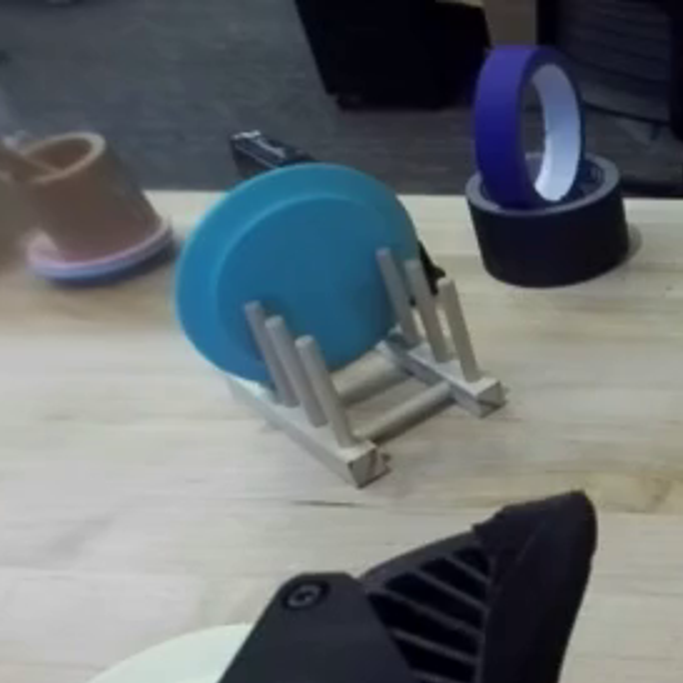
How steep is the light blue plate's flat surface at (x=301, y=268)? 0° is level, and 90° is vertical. 81 deg.
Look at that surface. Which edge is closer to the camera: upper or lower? Upper.
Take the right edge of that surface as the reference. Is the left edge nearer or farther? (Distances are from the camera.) Nearer.
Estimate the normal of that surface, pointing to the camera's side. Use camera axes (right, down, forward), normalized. x=0.46, y=0.48, z=-0.75
